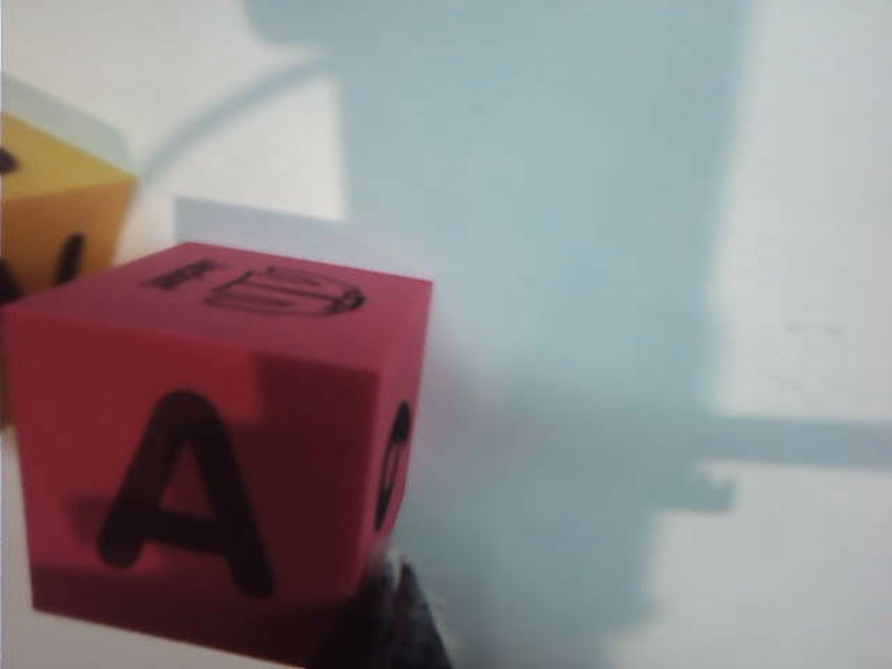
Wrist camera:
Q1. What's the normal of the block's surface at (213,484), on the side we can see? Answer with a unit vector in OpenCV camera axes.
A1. (-0.07, 0.28, -0.96)

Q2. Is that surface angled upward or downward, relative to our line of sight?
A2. Down.

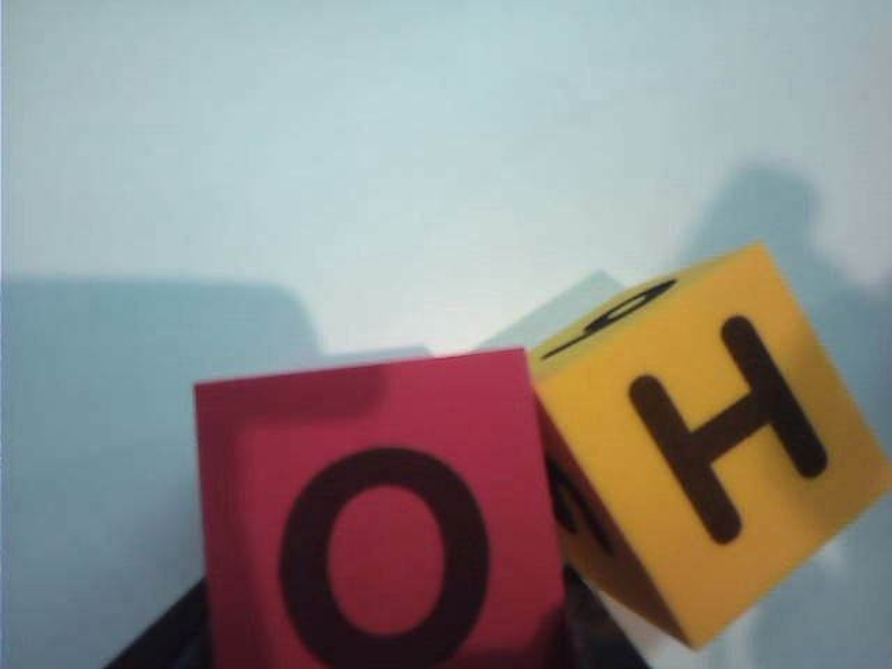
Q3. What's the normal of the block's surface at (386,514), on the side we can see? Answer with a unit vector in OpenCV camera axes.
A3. (0.09, -0.14, -0.99)

